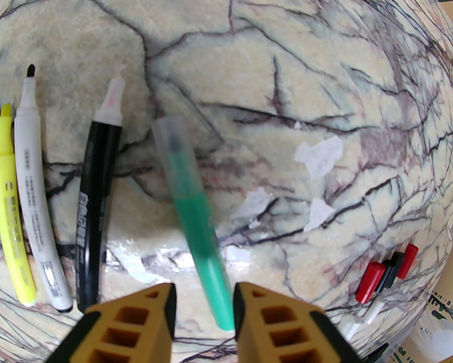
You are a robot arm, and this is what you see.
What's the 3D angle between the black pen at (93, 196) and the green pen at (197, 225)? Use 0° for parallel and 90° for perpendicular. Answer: 29 degrees
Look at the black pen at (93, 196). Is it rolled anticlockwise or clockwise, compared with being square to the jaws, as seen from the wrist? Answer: clockwise
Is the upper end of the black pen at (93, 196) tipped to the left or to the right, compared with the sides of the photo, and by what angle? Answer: 7 degrees to the right
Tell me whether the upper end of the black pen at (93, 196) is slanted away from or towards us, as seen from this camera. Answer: towards us
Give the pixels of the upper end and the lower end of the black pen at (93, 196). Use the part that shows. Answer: (118, 78) and (89, 313)
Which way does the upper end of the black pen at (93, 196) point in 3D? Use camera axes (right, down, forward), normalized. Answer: [0.25, -0.96, -0.13]
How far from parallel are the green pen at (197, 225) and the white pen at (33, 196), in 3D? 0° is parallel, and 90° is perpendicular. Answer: 14 degrees
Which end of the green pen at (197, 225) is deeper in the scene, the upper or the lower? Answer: the lower end
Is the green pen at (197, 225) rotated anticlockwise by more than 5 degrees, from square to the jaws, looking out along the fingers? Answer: yes
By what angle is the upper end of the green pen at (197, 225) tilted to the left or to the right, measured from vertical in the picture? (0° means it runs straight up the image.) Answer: 17 degrees to the left
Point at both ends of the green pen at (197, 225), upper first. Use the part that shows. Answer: (166, 116) and (231, 330)
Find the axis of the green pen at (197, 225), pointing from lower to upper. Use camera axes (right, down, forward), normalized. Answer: [-0.23, -0.94, -0.26]
